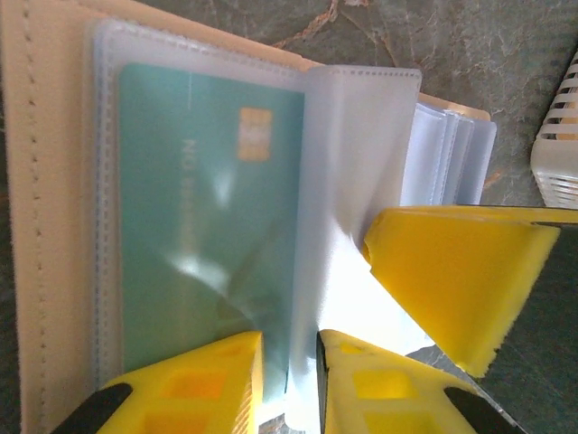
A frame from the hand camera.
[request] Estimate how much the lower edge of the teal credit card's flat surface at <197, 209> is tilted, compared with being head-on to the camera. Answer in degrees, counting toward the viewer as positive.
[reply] -11
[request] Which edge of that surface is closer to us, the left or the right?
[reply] left
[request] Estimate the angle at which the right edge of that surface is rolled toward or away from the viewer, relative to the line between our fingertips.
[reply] away by 41°
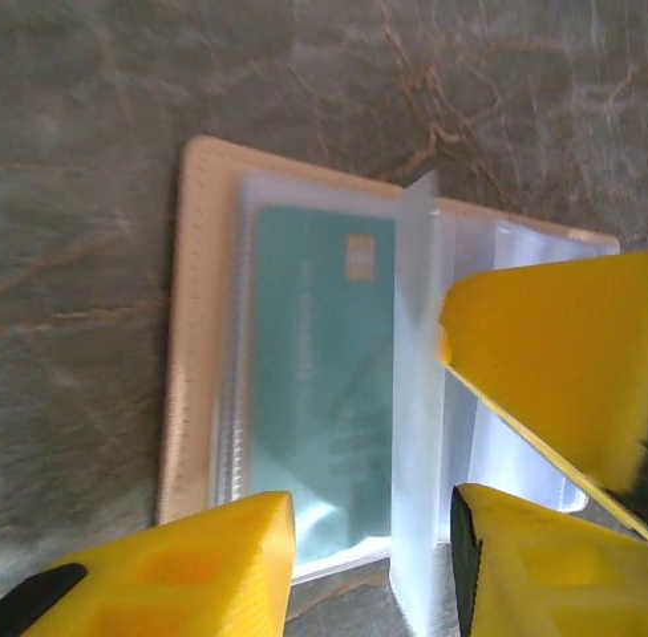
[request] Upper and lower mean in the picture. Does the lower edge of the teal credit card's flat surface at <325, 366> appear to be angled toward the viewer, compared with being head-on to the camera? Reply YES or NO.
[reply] NO
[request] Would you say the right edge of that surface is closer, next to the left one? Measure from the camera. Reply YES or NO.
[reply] NO
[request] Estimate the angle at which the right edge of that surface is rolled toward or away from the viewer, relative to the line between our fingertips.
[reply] away by 35°
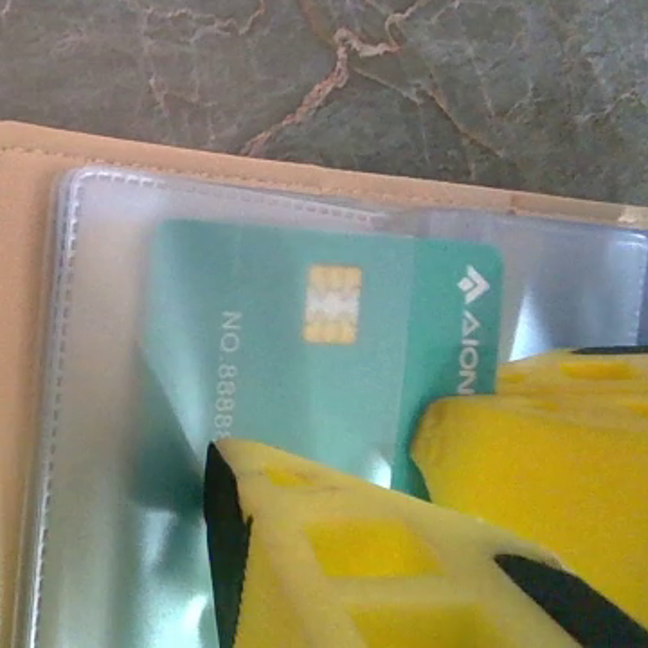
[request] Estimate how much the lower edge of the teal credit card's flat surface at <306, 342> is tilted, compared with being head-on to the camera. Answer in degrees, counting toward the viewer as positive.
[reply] -12
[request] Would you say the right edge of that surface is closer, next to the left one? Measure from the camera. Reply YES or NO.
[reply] NO
